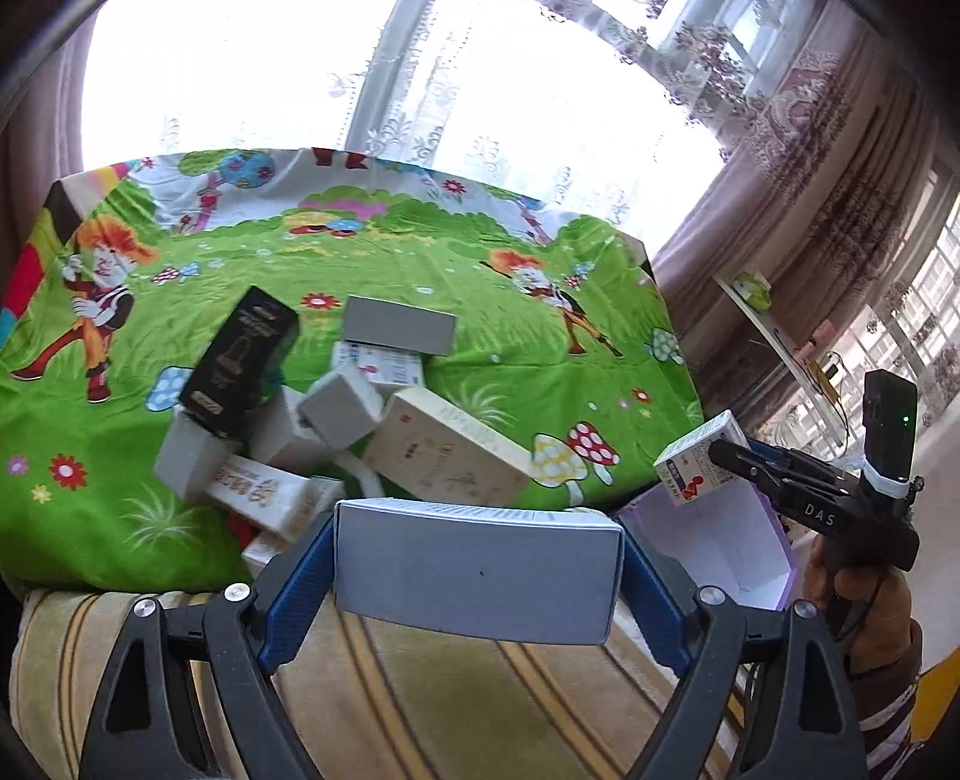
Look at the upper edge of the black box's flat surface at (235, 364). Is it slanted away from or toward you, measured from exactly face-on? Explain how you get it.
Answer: Normal (right, down, forward): x=0.44, y=-0.17, z=-0.88
Result: away from me
